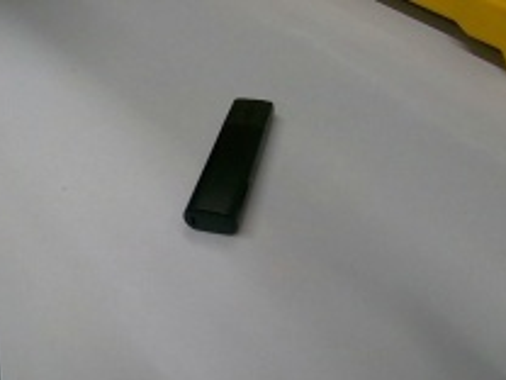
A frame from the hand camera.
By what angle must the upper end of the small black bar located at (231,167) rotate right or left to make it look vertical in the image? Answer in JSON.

{"turn": "left", "degrees": 21}

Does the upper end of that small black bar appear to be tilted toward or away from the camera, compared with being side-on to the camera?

Away

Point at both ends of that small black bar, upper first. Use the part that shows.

(257,98) and (206,232)

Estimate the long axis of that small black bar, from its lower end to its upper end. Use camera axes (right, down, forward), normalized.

x=0.24, y=-0.71, z=0.67

